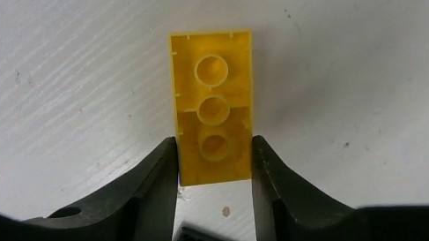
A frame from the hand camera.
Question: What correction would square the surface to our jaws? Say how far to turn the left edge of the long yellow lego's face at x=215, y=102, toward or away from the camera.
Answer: turn it away from the camera by 9°

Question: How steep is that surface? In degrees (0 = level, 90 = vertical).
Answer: 5°

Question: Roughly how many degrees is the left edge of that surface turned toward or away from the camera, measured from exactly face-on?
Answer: toward by 6°

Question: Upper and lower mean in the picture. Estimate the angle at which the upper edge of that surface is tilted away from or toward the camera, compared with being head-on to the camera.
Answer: toward by 13°

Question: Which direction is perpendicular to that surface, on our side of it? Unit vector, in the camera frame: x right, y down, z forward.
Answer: (0.11, 0.26, -0.96)

